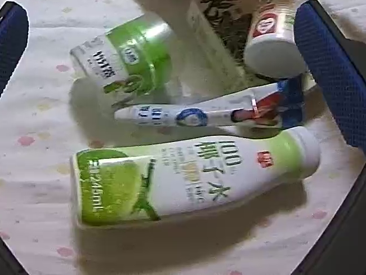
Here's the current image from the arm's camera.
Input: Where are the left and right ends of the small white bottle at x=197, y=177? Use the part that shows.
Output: x=72, y=189 and x=318, y=143
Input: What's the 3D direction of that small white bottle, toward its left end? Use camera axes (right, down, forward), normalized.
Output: x=-0.94, y=0.13, z=-0.33
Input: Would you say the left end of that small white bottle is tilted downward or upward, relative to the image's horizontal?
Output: down
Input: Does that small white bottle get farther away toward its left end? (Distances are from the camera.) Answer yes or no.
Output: no
